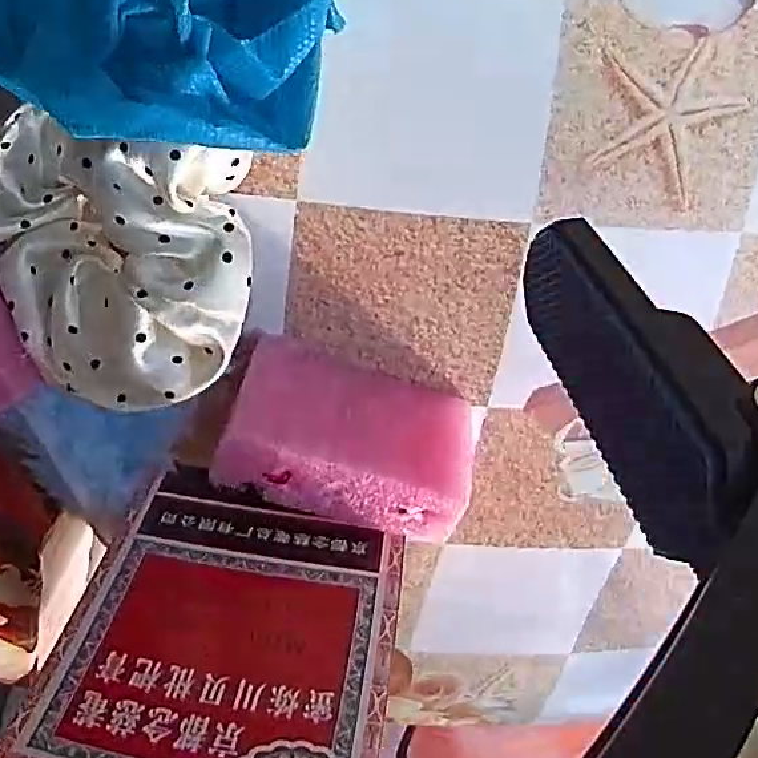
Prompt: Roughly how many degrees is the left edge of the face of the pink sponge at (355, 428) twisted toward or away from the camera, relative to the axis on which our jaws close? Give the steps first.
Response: Normal (right, down, forward): [0.36, -0.72, -0.59]
Line between the fingertips: [0.97, -0.05, 0.23]
Result: toward by 15°

